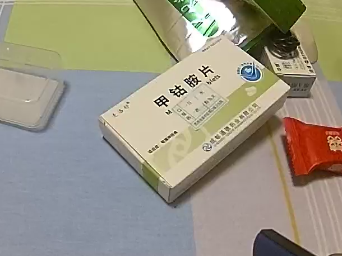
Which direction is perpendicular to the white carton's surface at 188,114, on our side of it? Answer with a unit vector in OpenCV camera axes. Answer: (0.02, -0.53, -0.85)
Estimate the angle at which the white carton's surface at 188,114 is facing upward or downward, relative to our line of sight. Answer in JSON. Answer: {"direction": "up", "degrees": 34}
